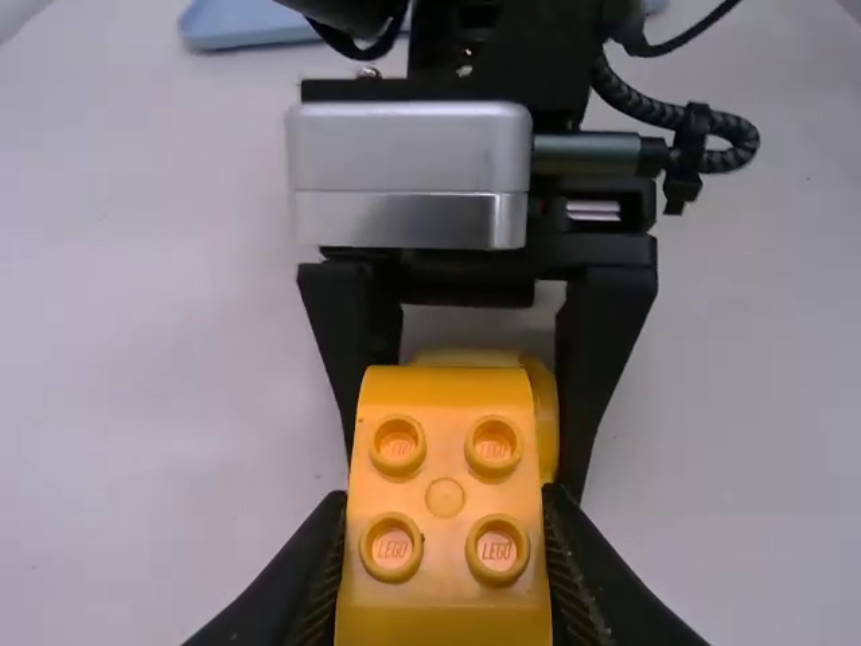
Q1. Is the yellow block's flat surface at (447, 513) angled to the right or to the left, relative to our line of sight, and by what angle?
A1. 2° to the left

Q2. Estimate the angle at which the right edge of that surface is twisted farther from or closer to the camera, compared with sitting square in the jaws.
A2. 2° closer to the camera

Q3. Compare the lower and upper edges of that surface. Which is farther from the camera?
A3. The upper edge

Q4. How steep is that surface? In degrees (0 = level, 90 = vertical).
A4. 4°

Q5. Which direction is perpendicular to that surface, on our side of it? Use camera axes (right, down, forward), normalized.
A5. (-0.06, -0.55, -0.83)

